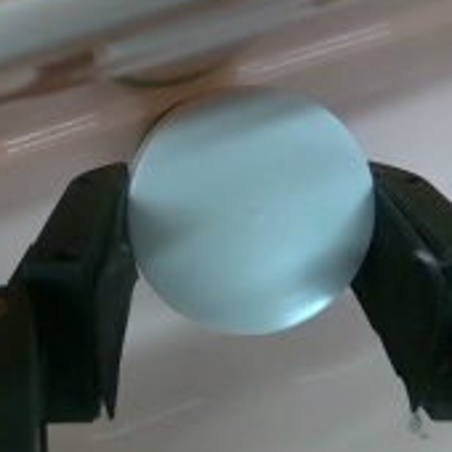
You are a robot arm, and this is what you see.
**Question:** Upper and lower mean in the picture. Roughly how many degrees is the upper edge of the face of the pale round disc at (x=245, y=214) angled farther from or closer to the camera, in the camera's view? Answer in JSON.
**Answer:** {"direction": "closer", "degrees": 9}

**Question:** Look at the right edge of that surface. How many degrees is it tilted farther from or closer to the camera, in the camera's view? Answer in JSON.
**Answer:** {"direction": "farther", "degrees": 7}

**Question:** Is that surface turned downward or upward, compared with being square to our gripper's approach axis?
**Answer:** up

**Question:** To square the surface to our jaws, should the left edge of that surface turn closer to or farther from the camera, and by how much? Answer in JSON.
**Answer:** {"turn": "farther", "degrees": 1}

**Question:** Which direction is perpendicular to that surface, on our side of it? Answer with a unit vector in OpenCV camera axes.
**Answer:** (0.08, 0.17, -0.98)

